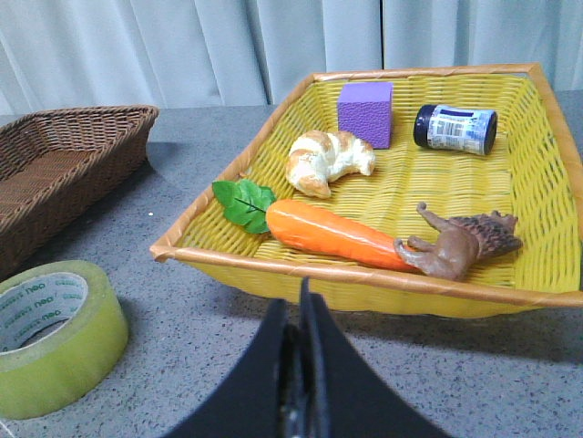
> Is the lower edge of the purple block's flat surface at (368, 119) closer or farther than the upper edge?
farther
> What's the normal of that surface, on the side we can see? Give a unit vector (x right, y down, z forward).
x=-0.21, y=0.60, z=-0.77
